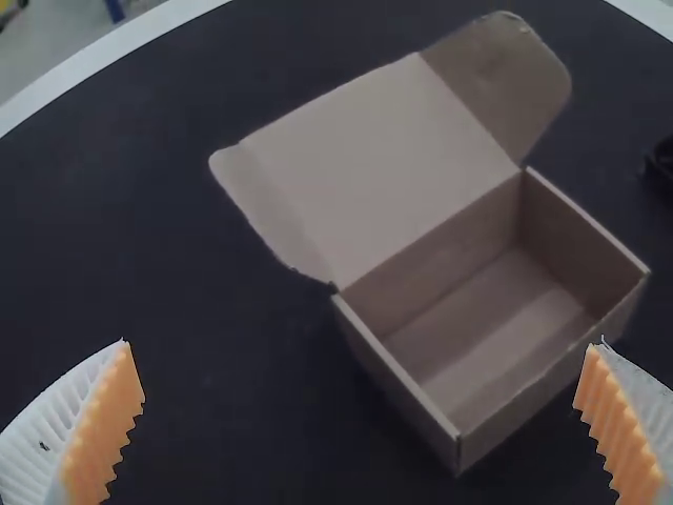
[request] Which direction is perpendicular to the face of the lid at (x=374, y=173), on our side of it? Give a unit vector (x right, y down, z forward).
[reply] (0.02, -0.31, -0.95)
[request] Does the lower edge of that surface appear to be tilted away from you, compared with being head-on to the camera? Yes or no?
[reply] no
